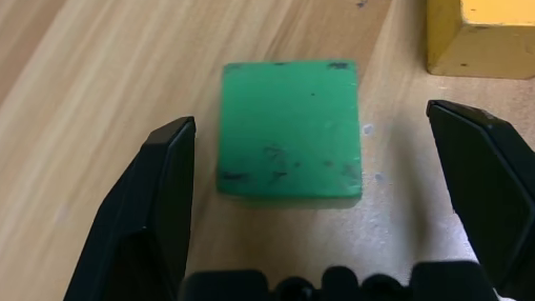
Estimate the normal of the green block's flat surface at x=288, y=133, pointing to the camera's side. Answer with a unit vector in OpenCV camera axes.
[-0.06, -0.18, -0.98]
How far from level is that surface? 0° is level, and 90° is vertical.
4°
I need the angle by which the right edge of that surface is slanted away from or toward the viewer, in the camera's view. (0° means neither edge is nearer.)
0°
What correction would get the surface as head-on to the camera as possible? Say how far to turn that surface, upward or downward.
turn it 13° down
